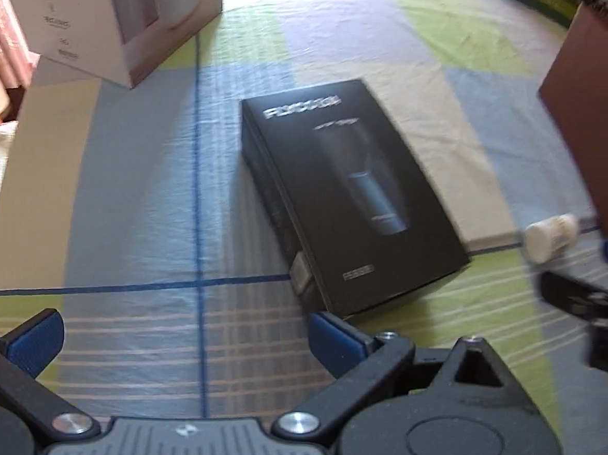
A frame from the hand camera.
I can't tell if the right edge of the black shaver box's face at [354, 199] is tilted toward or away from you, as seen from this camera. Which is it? away
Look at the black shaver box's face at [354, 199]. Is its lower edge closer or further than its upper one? closer
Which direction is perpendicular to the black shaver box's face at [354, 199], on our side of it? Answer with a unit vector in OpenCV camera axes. [0.15, -0.43, -0.89]
